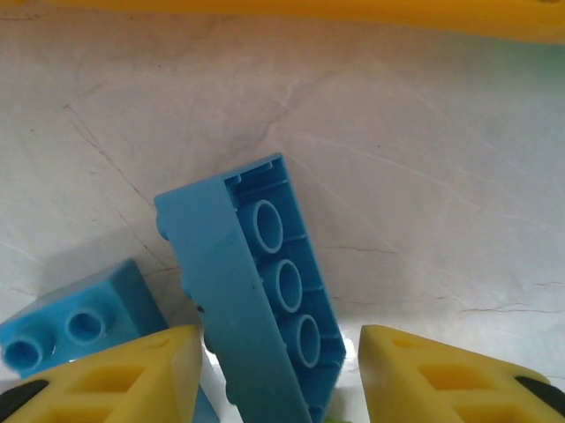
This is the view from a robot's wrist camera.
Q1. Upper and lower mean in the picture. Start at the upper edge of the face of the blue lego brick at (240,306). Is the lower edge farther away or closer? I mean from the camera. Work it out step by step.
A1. Normal (right, down, forward): x=-0.19, y=0.17, z=-0.97
Result: farther away

